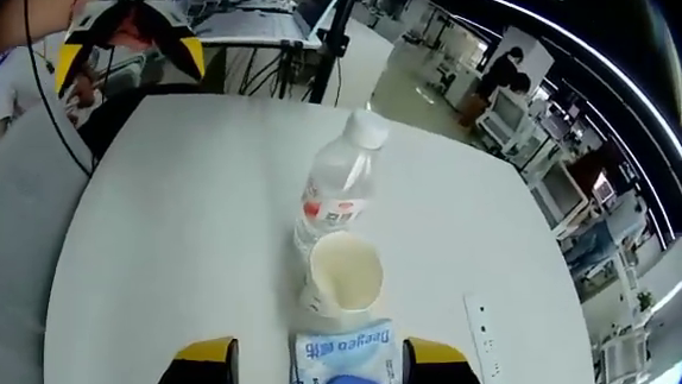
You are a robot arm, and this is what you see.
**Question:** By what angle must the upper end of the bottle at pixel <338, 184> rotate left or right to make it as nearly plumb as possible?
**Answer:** Turn it 4° left.

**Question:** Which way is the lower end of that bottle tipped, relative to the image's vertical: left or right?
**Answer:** Left.

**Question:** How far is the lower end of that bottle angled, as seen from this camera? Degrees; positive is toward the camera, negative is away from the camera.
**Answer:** -36

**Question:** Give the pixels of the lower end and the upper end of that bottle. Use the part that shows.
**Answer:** <299, 253> and <377, 115>

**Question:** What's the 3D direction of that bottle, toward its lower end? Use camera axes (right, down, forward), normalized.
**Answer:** [-0.42, 0.72, 0.55]

